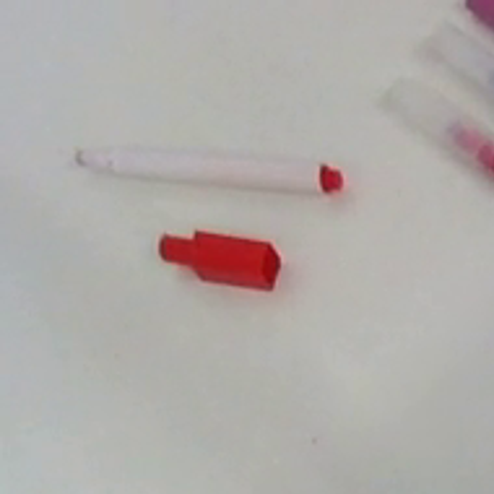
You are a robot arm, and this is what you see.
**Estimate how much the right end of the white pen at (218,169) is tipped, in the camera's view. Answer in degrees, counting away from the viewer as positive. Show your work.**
Ends: right (344,178); left (76,157)
Axis, left to right (right, down, forward): [0.91, -0.01, -0.41]
Result: -25

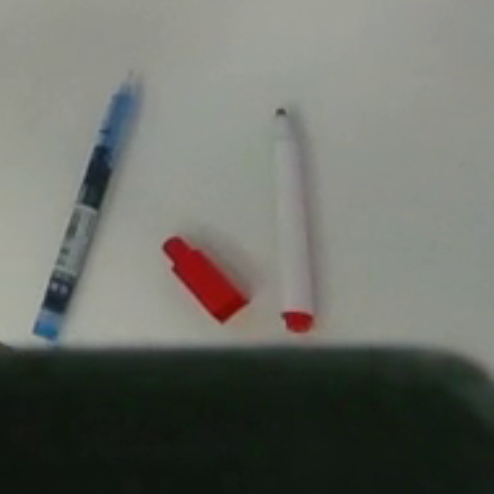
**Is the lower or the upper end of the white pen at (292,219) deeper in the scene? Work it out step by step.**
Ends: upper (284,110); lower (300,332)
Axis, lower to upper (right, down, forward): [0.01, -0.91, 0.40]
Result: The upper end

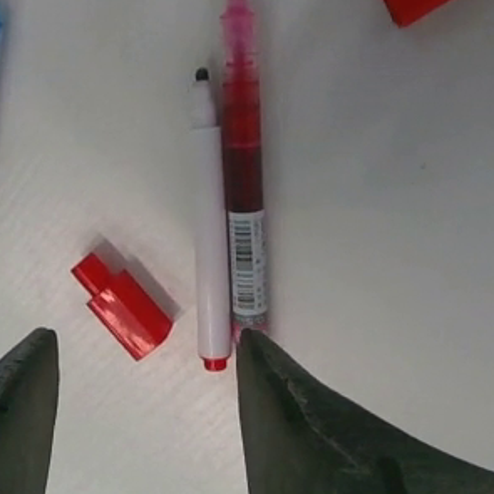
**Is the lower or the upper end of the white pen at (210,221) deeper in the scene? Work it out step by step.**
Ends: upper (202,67); lower (217,370)
Axis, lower to upper (right, down, forward): [-0.04, -0.97, -0.24]
Result: The lower end

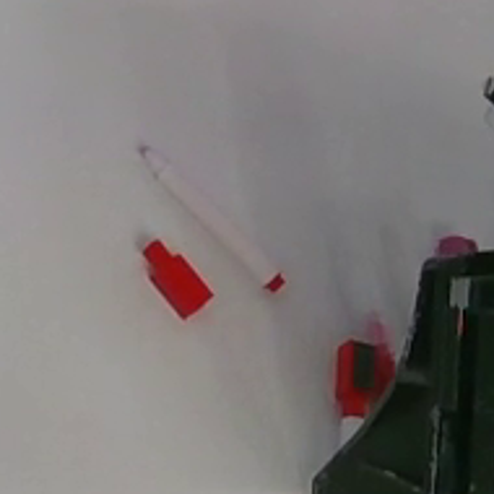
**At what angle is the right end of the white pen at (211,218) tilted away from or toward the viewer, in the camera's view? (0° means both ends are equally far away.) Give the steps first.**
Ends: right (282,289); left (139,148)
Axis, left to right (right, down, forward): [0.71, 0.71, -0.03]
Result: 4° toward the viewer

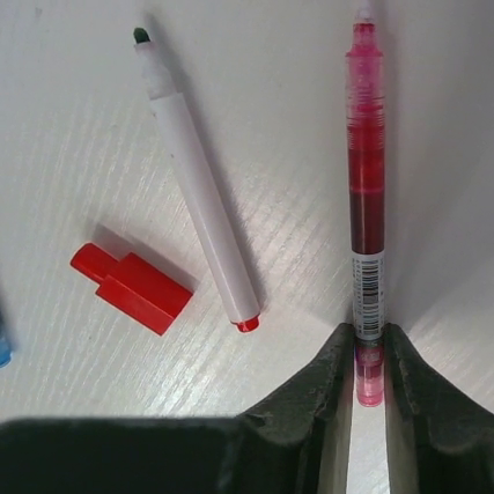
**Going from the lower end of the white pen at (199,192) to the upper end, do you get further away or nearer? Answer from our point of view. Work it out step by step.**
Ends: upper (138,28); lower (251,330)
Axis, lower to upper (right, down, forward): [-0.29, -0.90, -0.32]
Result: Nearer

